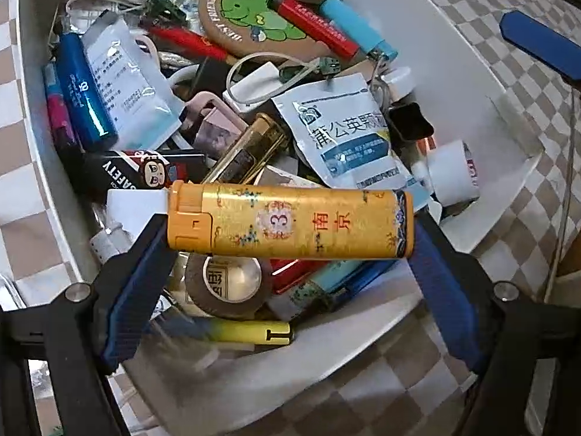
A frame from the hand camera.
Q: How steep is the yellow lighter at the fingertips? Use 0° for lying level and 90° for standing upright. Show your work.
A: Ends: left (167, 215); right (413, 226)
Axis, right to left (right, down, forward): x=-1.00, y=-0.04, z=-0.01
Up: x=0.27, y=-0.26, z=-0.93
Result: 14°.
